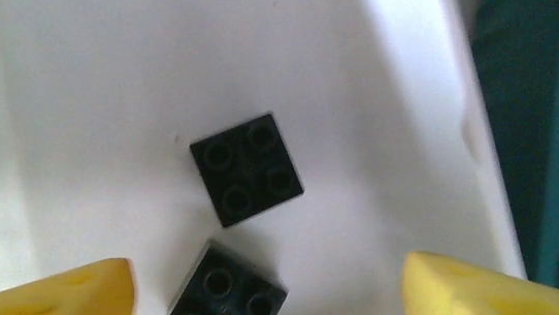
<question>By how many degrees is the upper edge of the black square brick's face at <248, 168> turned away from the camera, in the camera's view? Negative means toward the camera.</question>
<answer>-5</answer>
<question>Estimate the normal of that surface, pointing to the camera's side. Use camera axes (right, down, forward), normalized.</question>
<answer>[0.12, 0.05, -0.99]</answer>
